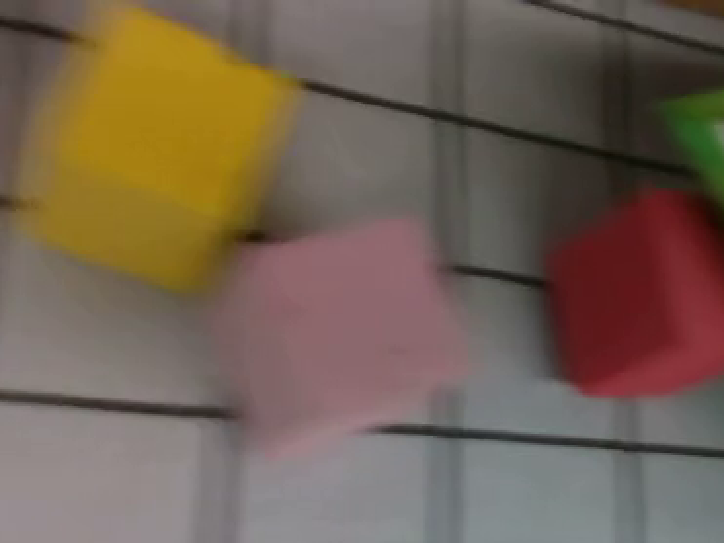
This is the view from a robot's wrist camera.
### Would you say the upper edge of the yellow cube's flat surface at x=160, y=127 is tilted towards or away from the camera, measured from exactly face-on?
Away from the camera.

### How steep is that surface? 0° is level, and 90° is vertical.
2 deg.

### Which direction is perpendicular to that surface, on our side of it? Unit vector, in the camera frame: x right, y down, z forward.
x=0.28, y=-0.43, z=-0.86

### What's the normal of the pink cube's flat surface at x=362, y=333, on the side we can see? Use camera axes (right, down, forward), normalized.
x=0.28, y=-0.42, z=-0.86

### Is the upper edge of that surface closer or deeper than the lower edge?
Deeper.

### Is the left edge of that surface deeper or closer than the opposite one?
Closer.

